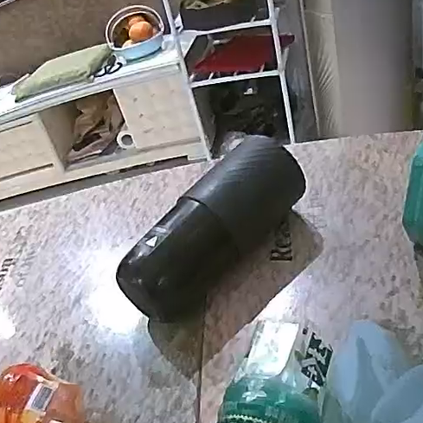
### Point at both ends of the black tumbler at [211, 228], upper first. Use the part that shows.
[287, 151] and [139, 309]

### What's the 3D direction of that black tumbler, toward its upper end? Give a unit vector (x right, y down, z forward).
(0.64, -0.67, 0.39)

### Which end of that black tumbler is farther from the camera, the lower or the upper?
The upper end

